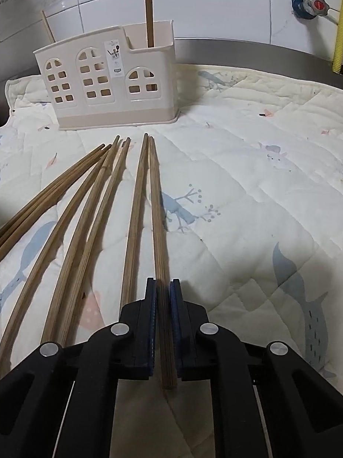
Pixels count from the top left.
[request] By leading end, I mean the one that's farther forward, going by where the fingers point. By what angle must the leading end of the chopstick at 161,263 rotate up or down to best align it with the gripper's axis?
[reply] turn it 35° down
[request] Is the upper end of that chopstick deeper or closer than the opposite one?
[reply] deeper
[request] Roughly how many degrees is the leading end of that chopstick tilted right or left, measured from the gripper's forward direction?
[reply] 4° left
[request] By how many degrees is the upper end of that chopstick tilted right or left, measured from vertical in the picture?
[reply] 4° left
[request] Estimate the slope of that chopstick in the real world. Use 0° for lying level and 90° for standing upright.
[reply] 0°
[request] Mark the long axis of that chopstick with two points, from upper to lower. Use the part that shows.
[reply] 152,136 and 169,388
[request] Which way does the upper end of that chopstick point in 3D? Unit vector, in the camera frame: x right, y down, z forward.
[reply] (-0.09, -0.76, 0.64)
